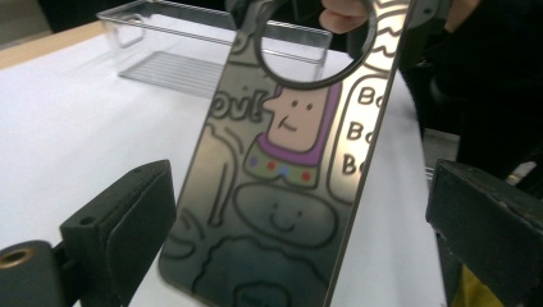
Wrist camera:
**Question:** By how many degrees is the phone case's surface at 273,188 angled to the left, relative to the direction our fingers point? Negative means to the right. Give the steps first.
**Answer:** Normal (right, down, forward): [-0.31, -0.19, -0.93]
Fingers: [0.00, -0.30, 0.95]
Result: 21

